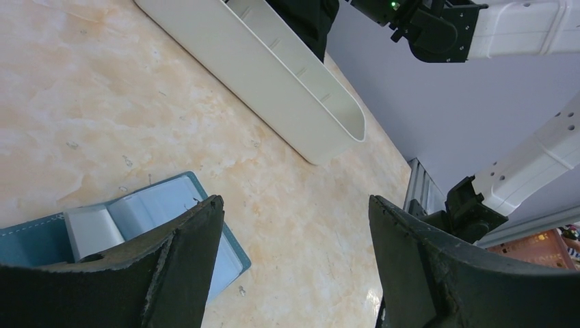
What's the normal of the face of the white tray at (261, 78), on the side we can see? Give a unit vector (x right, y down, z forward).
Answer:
x=-0.24, y=0.66, z=-0.71
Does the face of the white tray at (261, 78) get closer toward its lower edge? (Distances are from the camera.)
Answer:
no
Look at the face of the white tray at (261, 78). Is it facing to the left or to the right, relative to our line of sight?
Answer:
left
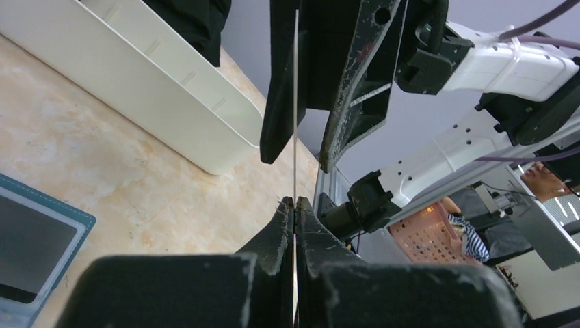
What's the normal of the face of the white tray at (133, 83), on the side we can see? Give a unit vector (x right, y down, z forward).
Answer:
x=0.03, y=0.68, z=-0.73
